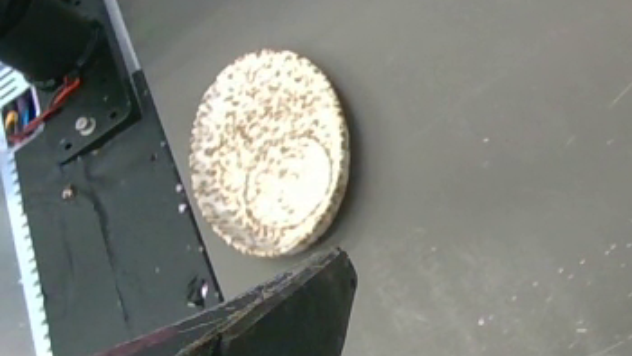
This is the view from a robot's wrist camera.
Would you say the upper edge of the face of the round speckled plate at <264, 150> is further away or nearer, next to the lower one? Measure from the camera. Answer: Further away.
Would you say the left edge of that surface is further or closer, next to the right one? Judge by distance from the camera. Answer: Further.
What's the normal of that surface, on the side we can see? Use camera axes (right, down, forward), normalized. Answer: x=-0.55, y=-0.38, z=-0.74
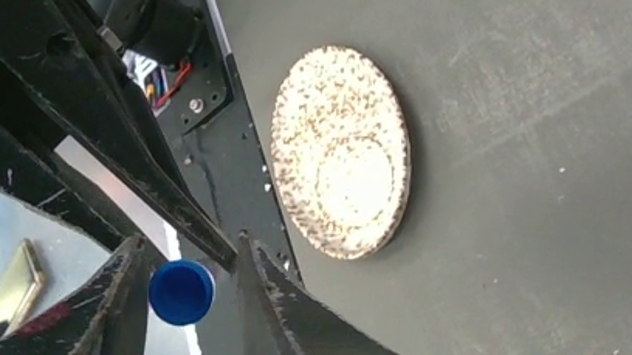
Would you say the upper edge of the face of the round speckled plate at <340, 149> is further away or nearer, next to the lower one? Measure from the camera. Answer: Further away.
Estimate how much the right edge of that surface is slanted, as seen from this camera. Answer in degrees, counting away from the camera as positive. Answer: -36
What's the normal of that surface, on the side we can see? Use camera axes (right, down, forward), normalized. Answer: x=-0.60, y=-0.20, z=-0.78
